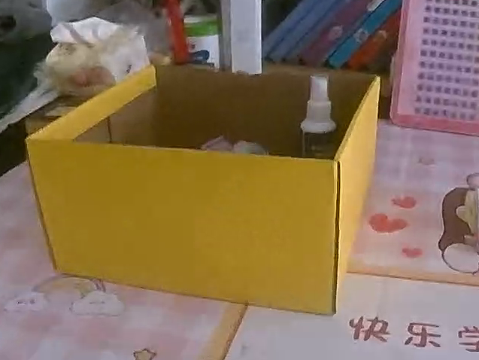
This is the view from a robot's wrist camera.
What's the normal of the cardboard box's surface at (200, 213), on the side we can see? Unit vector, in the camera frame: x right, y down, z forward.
(-0.32, 0.42, -0.85)

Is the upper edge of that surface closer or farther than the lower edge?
Closer

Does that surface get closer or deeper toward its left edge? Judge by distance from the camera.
Deeper

